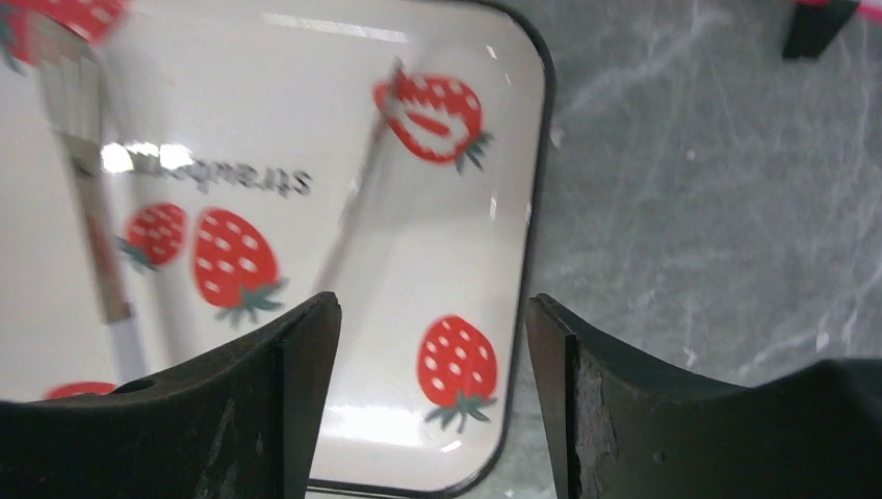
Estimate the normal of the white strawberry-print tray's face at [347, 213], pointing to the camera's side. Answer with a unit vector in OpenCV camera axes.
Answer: [0.01, 0.05, -1.00]
